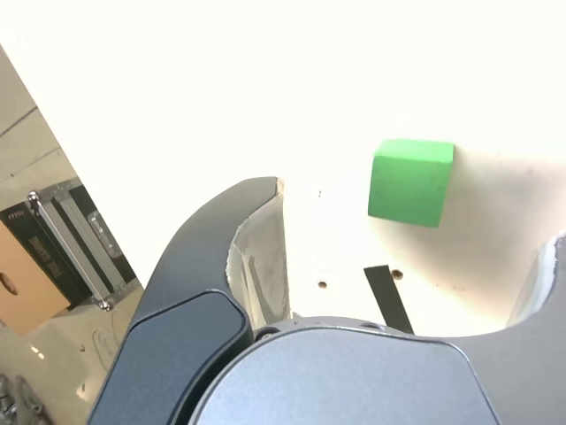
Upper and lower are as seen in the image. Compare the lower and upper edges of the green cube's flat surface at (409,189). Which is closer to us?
upper
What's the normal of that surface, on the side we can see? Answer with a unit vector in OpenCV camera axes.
(-0.43, 0.38, -0.82)
